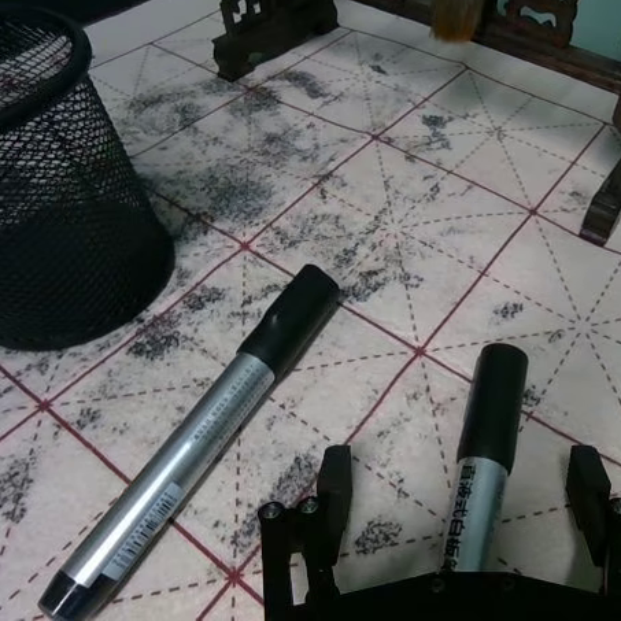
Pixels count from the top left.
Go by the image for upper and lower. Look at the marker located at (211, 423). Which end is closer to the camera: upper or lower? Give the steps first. Ends: upper (328, 275); lower (55, 620)
Axis, lower to upper (right, down, forward): x=0.54, y=-0.71, z=0.44
Result: lower
